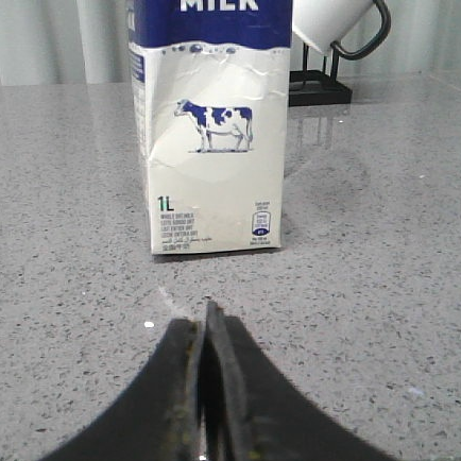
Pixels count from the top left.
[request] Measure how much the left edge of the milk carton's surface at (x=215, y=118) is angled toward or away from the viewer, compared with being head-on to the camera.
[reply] Toward the viewer by 7°
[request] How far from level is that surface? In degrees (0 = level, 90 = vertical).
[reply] 87°
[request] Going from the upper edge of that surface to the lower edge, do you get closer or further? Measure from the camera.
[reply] Further
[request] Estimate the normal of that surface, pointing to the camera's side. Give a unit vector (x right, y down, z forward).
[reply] [0.14, 0.41, -0.90]
